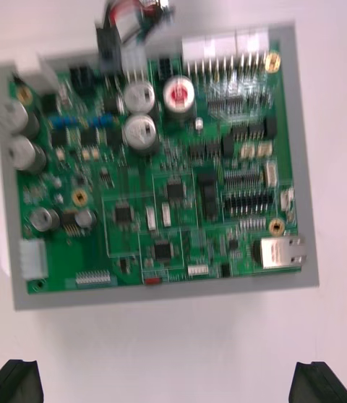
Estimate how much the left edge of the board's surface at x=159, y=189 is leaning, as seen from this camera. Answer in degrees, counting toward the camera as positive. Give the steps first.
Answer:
Normal (right, down, forward): [-0.05, -0.07, -1.00]
Result: -6
